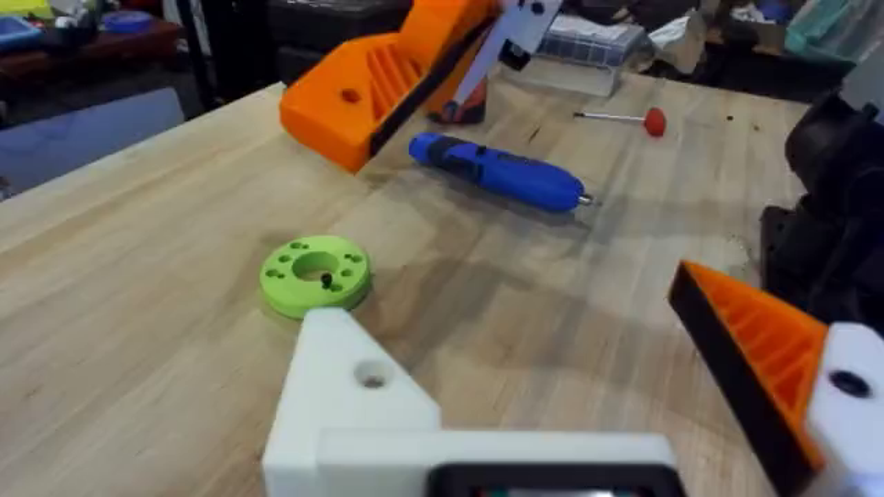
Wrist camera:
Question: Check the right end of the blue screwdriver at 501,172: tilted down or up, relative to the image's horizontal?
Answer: down

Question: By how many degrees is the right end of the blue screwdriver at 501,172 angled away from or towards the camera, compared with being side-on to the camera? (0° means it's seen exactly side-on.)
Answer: 25 degrees towards

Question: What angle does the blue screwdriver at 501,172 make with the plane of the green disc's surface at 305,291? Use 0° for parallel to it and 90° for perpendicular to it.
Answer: 1 degree

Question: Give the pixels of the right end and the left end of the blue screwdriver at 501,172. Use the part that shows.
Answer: 594,203 and 410,141

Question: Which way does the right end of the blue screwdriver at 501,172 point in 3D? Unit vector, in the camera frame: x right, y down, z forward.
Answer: [0.81, 0.36, -0.45]

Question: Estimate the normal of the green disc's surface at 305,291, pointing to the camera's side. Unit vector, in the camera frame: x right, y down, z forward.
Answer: [0.03, -0.78, -0.63]

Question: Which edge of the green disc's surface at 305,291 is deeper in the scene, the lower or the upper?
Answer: upper

